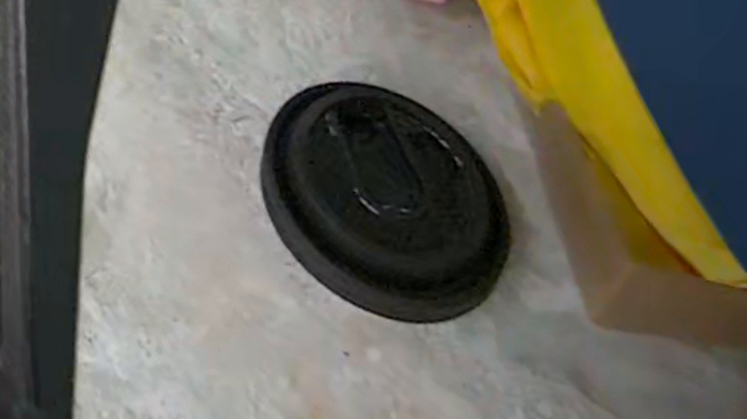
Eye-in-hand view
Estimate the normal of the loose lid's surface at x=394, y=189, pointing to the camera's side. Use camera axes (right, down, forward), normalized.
x=0.17, y=-0.35, z=-0.92
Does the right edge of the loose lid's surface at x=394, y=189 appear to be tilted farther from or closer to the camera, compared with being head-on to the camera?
Farther
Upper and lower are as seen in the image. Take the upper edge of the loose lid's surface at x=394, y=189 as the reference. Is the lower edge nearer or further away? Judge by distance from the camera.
Nearer
